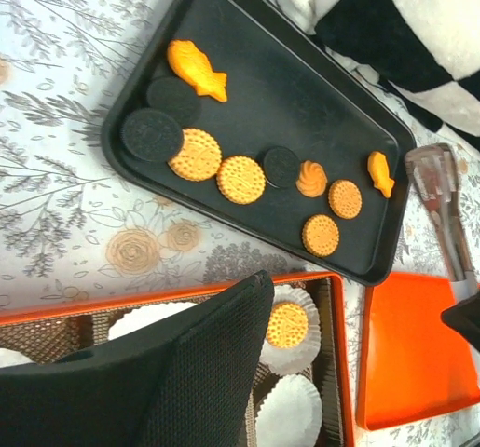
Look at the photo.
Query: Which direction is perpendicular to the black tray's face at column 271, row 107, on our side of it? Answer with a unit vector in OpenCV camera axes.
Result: x=0.45, y=-0.08, z=-0.89
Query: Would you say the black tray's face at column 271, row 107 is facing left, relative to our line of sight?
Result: no
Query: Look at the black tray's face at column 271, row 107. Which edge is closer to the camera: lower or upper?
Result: the lower edge
